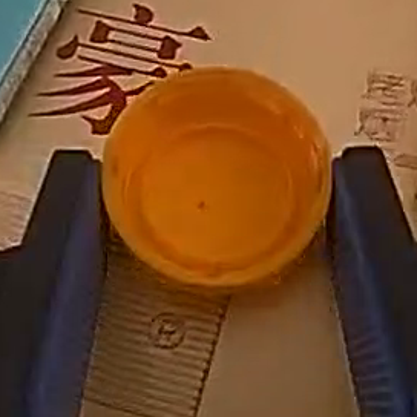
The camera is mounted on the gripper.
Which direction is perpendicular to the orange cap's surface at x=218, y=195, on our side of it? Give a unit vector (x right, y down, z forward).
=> x=0.01, y=-0.09, z=-1.00
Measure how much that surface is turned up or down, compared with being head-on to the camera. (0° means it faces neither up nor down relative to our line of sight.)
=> 6° up
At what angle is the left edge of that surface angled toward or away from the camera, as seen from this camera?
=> 1° toward
